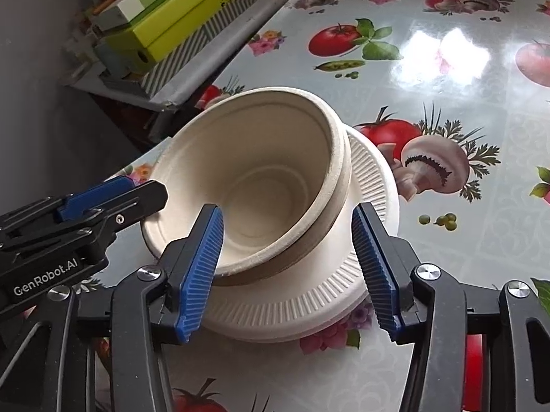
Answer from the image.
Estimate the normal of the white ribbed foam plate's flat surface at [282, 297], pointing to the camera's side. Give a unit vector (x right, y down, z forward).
x=-0.31, y=-0.67, z=-0.67
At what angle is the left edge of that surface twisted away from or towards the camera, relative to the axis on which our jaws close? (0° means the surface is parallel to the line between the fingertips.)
away from the camera by 17°
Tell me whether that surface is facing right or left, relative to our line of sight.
left
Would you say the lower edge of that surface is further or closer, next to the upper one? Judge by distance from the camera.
closer
